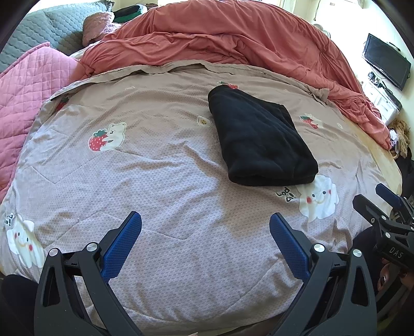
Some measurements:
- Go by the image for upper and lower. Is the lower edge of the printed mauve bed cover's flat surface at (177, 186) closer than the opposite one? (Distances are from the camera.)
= Yes.
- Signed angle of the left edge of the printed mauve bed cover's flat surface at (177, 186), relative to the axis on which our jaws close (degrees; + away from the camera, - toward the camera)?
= -5
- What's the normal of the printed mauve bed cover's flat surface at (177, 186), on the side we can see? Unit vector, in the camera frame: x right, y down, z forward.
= (0.11, -0.59, -0.80)
